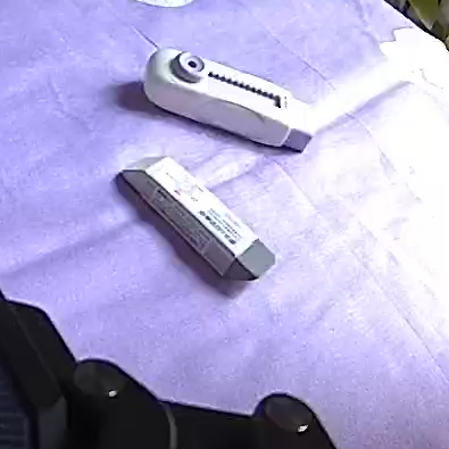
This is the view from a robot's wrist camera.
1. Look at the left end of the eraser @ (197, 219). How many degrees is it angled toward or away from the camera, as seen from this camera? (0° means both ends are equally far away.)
14° away
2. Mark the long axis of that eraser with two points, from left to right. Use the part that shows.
(130, 159) and (262, 279)
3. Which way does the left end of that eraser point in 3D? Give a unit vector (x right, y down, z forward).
(-0.75, -0.63, 0.21)
